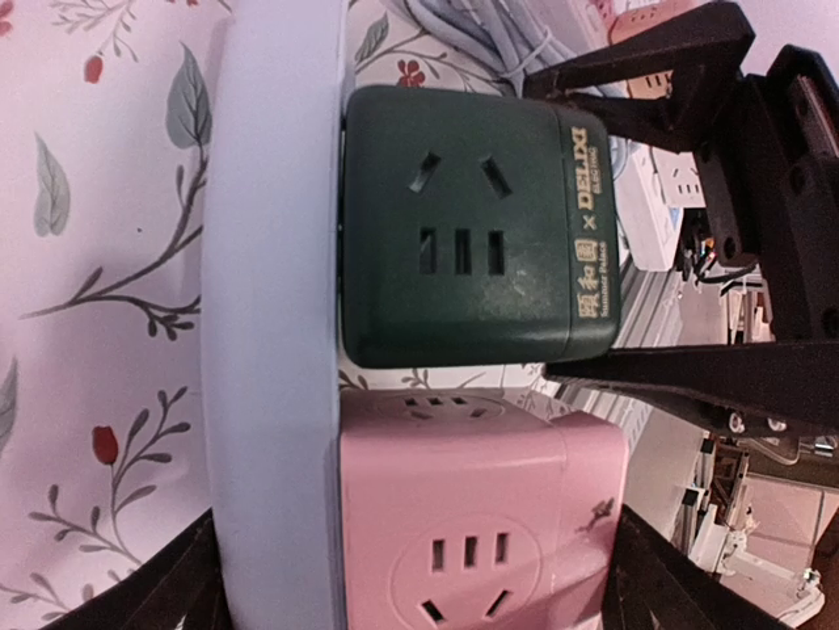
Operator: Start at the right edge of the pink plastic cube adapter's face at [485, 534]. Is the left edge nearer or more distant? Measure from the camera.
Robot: nearer
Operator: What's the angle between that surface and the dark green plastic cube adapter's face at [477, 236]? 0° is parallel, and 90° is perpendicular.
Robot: 1 degree
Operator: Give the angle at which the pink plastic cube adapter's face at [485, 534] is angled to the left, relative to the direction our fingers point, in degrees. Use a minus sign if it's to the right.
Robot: -10
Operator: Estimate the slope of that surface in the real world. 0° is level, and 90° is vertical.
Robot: 34 degrees
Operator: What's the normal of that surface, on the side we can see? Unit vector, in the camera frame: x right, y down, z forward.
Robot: x=0.17, y=-0.01, z=-0.99
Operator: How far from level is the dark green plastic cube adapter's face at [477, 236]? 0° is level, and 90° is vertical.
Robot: 33 degrees
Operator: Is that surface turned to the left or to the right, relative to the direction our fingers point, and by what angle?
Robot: to the right by 11 degrees
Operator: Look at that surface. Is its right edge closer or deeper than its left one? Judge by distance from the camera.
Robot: deeper
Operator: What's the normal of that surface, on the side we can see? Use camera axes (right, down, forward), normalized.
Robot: x=0.18, y=-0.02, z=-0.98
